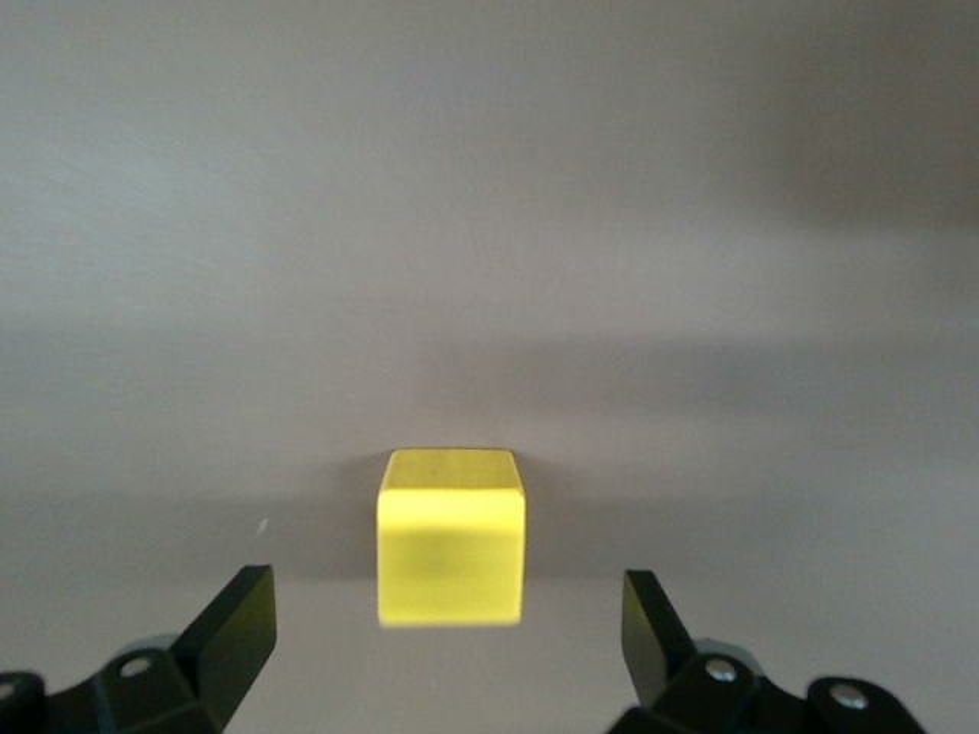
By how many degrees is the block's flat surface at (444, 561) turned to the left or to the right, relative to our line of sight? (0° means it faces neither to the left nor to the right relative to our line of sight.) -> 0 degrees.
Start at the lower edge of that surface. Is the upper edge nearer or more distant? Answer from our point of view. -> Nearer.
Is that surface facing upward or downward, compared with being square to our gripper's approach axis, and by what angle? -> 2 degrees down.
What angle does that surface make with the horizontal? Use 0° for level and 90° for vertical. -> 1 degree.
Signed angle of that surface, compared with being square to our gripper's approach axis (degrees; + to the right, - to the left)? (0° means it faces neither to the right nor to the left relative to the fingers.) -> 4
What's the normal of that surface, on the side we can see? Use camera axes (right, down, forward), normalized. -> [0.07, 0.14, -0.99]
